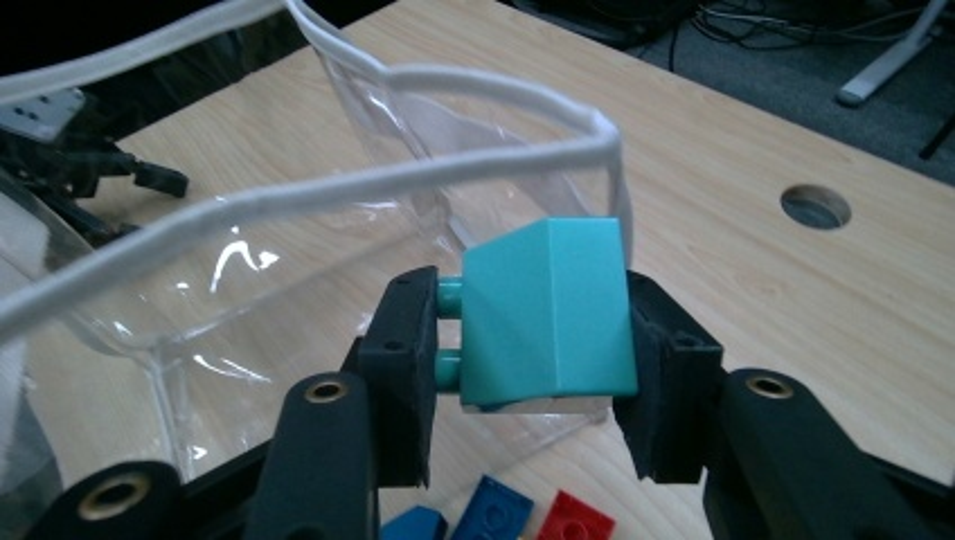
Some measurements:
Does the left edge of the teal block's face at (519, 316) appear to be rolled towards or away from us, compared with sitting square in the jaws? Away from us.
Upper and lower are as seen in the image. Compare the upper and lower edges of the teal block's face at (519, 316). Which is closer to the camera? The lower edge.
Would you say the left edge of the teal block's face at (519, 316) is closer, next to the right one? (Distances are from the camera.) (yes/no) No.
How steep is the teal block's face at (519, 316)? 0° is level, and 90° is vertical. 37°.
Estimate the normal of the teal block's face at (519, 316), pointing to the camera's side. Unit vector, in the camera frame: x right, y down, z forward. [-0.63, -0.26, -0.73]
